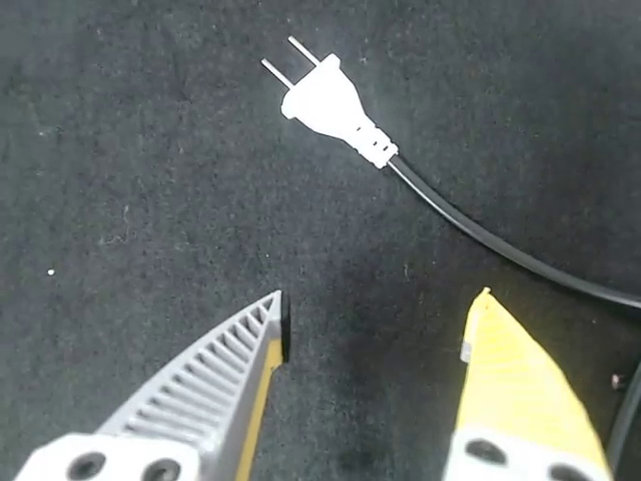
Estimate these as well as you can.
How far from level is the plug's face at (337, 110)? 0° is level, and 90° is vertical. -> 1°.
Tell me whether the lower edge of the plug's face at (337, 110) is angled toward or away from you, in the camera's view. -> Toward.
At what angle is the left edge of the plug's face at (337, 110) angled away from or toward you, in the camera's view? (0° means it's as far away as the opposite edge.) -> 5° away.
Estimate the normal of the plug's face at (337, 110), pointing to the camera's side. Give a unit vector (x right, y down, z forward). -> (-0.11, -0.10, -0.99)
